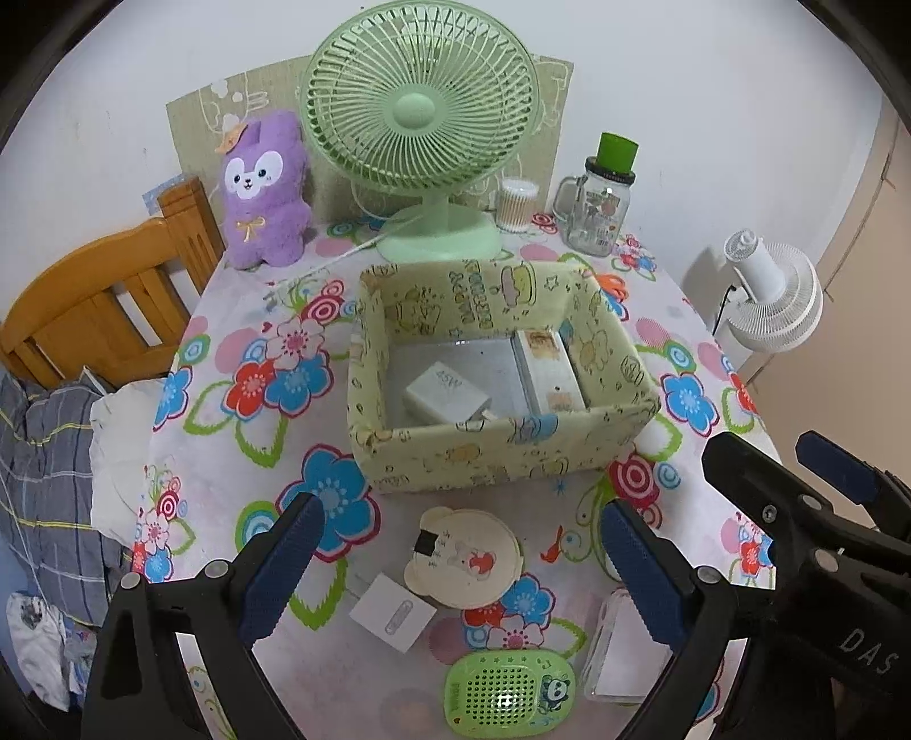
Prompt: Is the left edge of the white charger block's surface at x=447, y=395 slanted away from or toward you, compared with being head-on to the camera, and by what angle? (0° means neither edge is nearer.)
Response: away from me by 1 degree

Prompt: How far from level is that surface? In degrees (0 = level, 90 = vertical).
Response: 2 degrees

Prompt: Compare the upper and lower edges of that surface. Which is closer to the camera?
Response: the lower edge

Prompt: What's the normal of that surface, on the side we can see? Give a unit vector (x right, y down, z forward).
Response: (0.01, -0.60, -0.80)

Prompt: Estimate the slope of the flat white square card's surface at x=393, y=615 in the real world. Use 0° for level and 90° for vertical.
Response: 1 degree

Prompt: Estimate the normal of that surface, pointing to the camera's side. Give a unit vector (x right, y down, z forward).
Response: (0.04, -0.62, -0.78)

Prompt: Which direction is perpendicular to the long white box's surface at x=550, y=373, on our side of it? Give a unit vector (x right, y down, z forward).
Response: (0.12, -0.61, -0.78)

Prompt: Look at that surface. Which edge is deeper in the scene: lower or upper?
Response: the upper edge

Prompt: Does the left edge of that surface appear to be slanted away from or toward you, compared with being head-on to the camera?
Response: toward me

